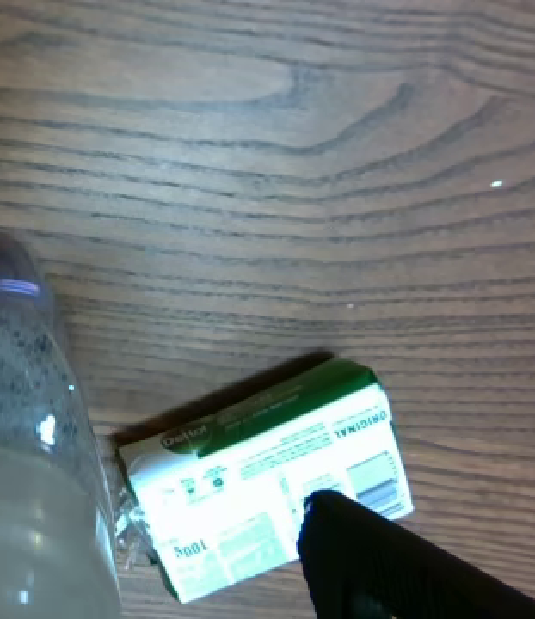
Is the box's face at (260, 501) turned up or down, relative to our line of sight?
down

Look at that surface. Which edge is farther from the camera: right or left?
the right edge

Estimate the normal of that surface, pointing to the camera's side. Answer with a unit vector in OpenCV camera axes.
(0.41, 0.25, -0.88)

